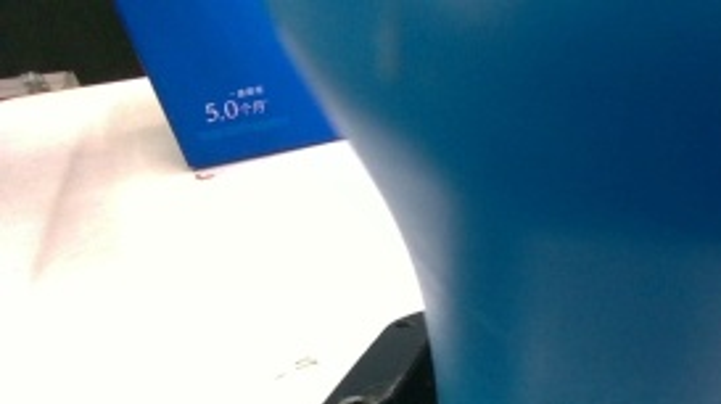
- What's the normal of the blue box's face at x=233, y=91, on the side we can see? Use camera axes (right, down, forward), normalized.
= [0.21, 0.35, -0.91]
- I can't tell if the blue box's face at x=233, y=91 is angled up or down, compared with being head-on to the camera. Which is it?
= down
